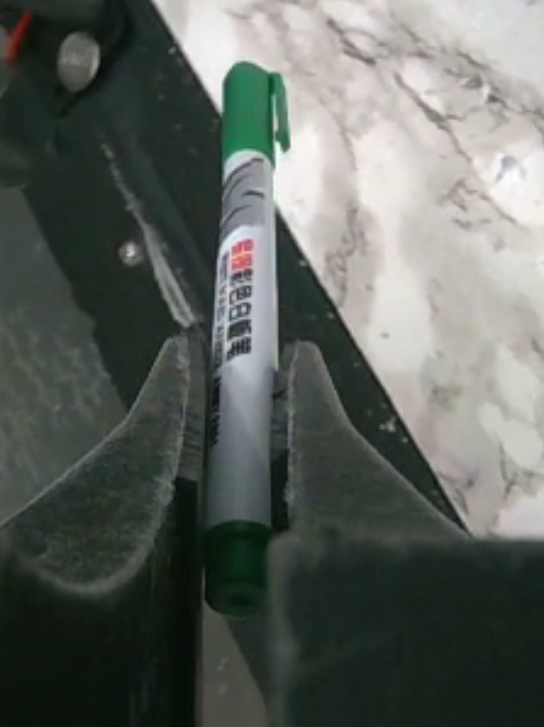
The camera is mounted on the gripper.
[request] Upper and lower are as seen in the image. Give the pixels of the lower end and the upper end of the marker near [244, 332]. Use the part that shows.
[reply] [236, 613] and [252, 64]
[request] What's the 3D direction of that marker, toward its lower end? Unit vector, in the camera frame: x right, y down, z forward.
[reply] x=0.01, y=0.67, z=-0.74
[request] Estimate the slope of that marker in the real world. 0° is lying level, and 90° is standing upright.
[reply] 37°
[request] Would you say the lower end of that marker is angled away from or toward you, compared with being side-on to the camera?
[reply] toward
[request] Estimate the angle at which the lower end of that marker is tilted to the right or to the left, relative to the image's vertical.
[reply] left by 2°
